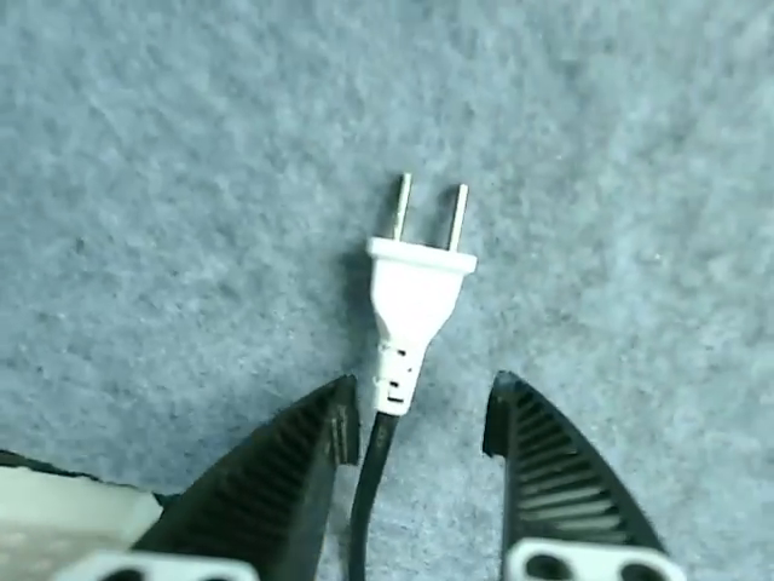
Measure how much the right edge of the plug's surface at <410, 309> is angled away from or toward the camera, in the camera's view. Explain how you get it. Normal (right, down, forward): (0.03, 0.23, -0.97)
Result: 4 degrees away.
